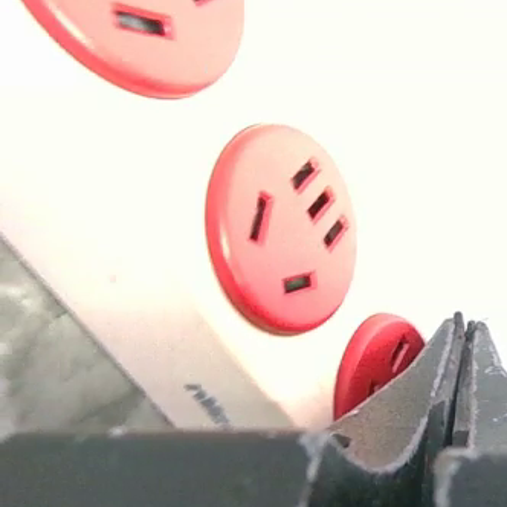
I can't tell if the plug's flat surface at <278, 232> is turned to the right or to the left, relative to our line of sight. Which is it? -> To the right
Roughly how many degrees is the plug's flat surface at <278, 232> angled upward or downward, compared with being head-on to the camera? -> Upward by 9 degrees
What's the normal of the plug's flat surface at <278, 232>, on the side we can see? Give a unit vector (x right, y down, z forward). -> [0.70, -0.09, -0.71]
